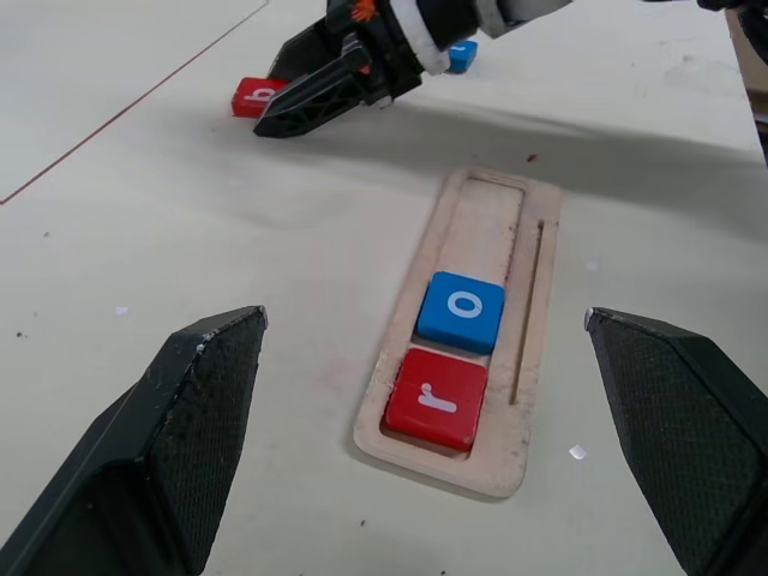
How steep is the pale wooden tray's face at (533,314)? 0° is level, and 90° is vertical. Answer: 1°.
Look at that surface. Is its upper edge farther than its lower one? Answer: Yep.
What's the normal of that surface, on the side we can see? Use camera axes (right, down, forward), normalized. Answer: [0.04, -0.65, -0.76]
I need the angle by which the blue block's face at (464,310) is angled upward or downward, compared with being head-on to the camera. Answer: 36° up.
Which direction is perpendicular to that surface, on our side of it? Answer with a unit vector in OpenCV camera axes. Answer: [0.03, -0.61, -0.79]
